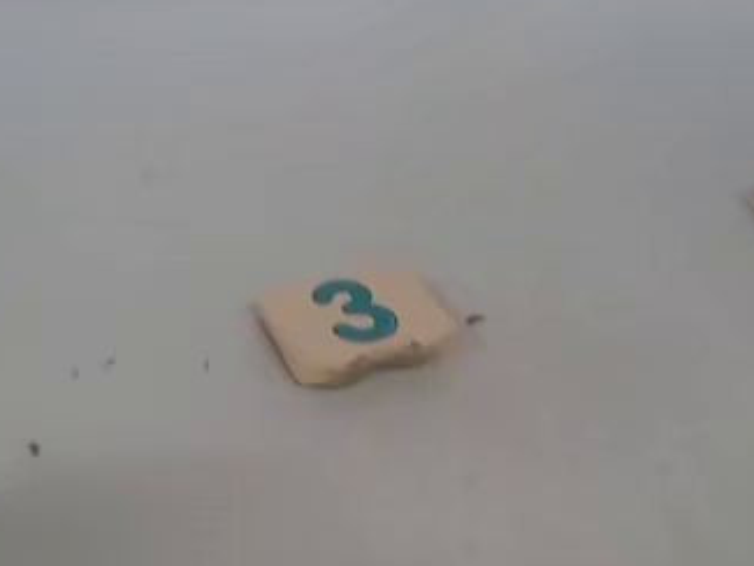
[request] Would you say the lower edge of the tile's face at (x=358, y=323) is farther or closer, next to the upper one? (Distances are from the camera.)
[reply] Closer.
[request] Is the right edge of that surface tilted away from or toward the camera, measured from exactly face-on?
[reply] Away.
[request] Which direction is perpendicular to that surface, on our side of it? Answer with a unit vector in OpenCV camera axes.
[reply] x=0.14, y=-0.81, z=-0.56
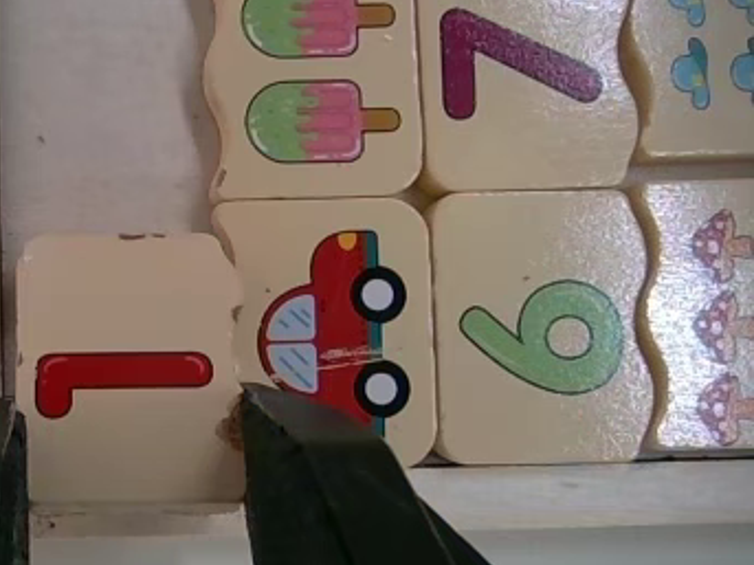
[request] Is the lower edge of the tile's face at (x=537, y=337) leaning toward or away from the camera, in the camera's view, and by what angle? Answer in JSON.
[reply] {"direction": "toward", "degrees": 3}
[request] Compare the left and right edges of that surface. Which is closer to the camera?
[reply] The left edge.
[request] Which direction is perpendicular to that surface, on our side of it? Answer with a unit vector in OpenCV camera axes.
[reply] x=0.34, y=-0.10, z=-0.93
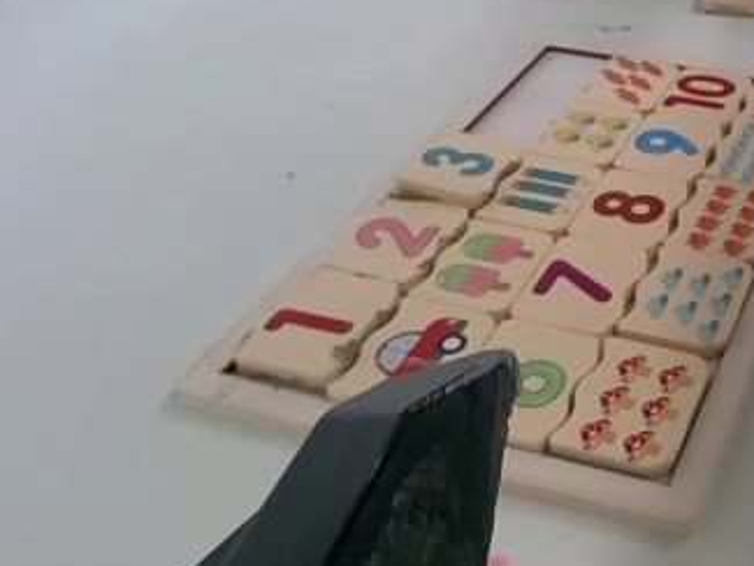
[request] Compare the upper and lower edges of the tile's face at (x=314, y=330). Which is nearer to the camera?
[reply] The lower edge.
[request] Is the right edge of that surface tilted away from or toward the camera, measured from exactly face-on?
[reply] Toward.
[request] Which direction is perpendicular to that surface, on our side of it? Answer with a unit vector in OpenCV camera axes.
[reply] x=-0.22, y=-0.76, z=-0.61
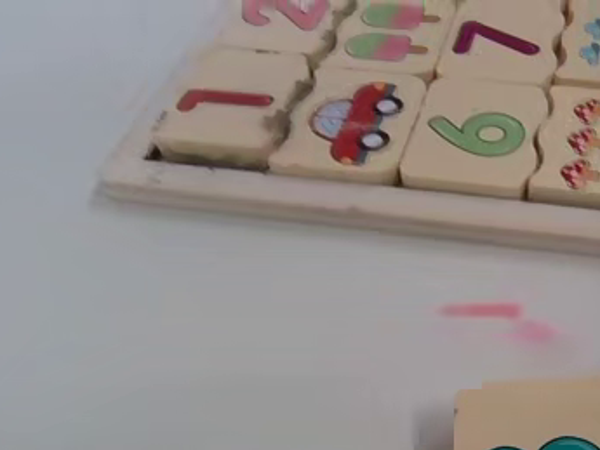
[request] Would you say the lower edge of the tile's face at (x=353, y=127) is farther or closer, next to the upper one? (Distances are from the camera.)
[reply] Closer.
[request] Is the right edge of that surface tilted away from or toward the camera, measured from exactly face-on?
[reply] Toward.
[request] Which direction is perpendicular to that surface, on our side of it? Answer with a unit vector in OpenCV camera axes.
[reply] x=-0.19, y=-0.72, z=-0.67
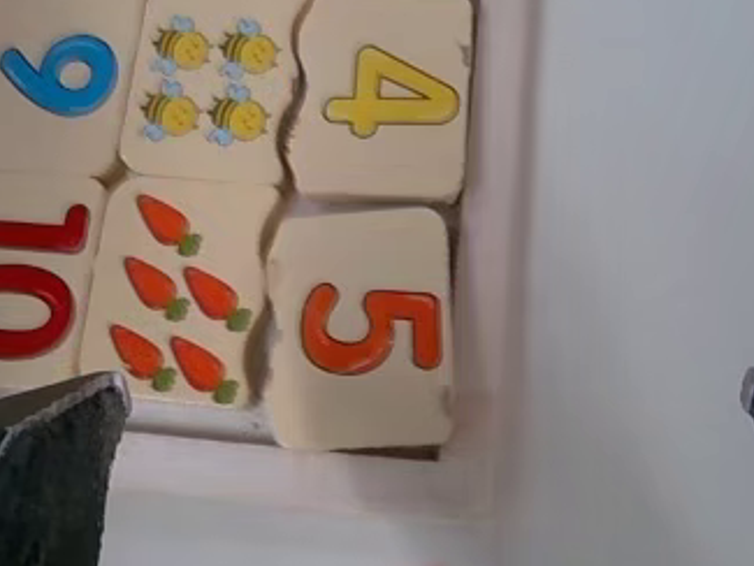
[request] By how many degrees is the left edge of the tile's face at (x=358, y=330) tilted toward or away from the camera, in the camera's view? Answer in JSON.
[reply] {"direction": "away", "degrees": 6}
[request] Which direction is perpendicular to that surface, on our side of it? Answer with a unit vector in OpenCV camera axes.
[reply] x=-0.08, y=-0.23, z=-0.97
